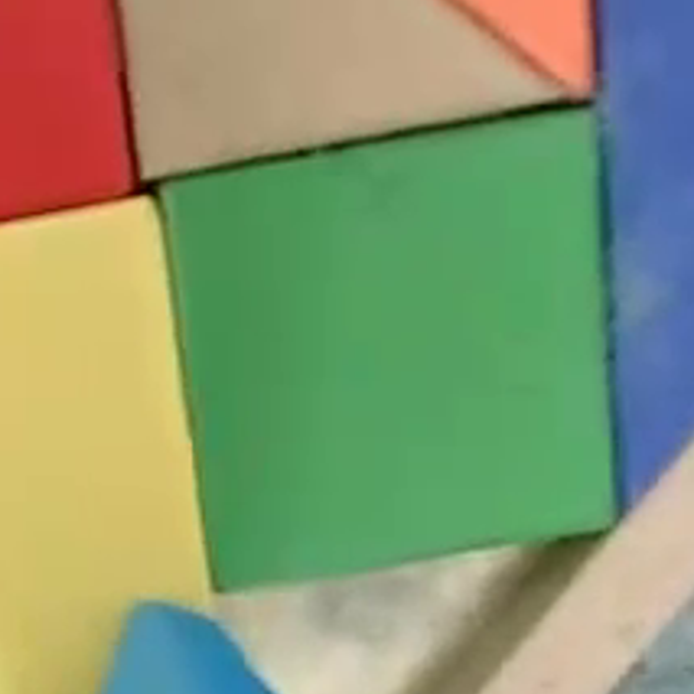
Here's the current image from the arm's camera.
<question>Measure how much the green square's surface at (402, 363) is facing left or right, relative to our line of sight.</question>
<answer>right by 16 degrees</answer>
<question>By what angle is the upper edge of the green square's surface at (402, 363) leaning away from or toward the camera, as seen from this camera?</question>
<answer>toward the camera by 10 degrees</answer>
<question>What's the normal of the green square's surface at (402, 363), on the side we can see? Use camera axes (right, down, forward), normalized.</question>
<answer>x=0.24, y=0.15, z=-0.96</answer>
